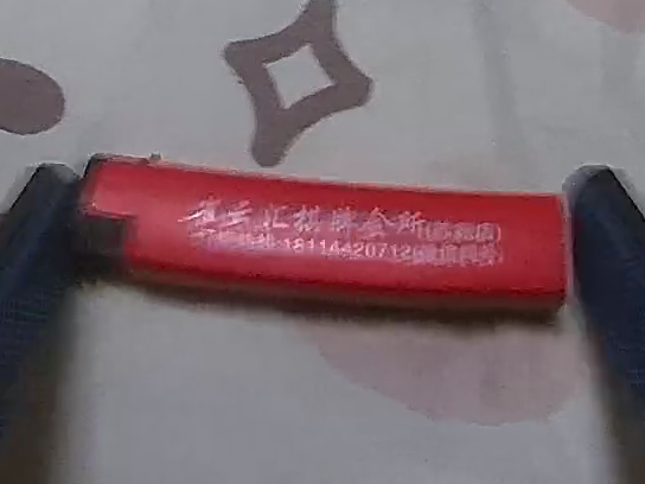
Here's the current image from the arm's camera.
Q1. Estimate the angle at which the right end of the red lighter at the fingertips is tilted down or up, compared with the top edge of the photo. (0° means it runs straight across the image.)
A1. 5 degrees down

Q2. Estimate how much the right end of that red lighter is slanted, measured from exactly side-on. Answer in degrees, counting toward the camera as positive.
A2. 3

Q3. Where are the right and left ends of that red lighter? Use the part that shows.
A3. [569, 255] and [78, 212]

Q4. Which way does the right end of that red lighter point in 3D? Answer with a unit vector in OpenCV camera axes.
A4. x=1.00, y=0.09, z=-0.04

